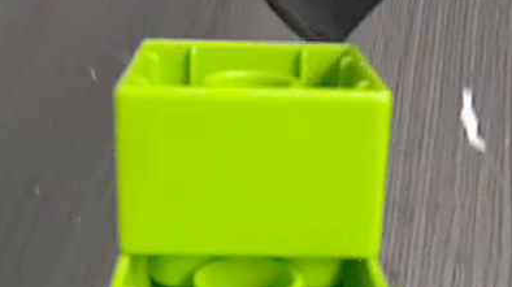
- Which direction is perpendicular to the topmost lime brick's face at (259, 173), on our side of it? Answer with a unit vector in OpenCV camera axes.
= x=0.02, y=0.24, z=-0.97
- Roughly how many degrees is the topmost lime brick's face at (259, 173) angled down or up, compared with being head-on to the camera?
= 16 degrees down
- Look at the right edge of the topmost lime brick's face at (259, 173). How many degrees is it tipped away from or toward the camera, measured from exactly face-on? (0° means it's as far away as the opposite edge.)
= 2 degrees away
